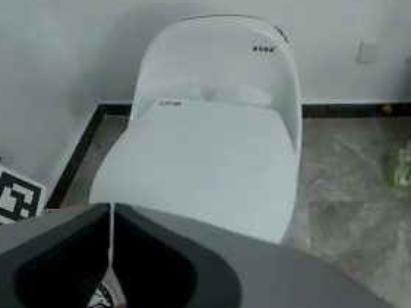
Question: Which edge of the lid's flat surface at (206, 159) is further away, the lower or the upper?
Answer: upper

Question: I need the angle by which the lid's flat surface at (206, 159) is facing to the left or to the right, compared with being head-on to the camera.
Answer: left by 1 degree

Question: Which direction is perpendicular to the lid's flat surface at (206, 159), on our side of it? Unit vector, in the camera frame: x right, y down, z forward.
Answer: (-0.02, -0.43, -0.90)

